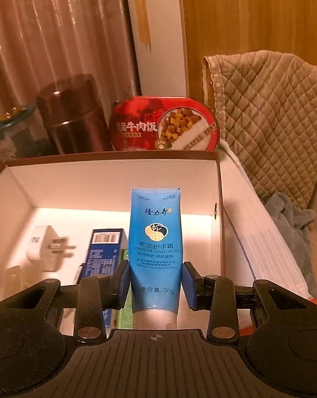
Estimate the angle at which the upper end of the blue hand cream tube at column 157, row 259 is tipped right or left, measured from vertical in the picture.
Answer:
right by 1°
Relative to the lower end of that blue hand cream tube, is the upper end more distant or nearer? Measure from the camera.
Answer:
more distant
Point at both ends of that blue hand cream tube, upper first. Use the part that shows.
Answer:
column 158, row 188 and column 155, row 329
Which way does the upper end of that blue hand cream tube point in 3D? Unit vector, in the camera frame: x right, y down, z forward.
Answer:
[0.02, -0.76, 0.65]
